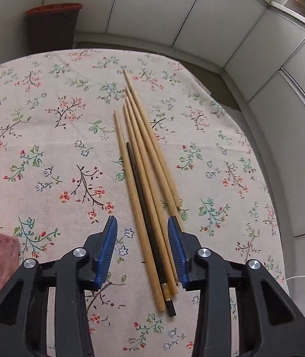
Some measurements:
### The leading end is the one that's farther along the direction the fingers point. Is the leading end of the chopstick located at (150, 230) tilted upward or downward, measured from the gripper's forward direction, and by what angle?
54° up

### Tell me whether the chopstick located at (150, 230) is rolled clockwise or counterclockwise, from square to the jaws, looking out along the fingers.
CCW

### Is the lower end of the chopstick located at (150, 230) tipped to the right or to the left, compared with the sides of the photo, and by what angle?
14° right

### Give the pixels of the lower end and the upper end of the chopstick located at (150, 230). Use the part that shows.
(172, 316) and (128, 141)

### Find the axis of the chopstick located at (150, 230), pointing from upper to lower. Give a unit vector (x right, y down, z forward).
[0.25, 0.91, -0.34]

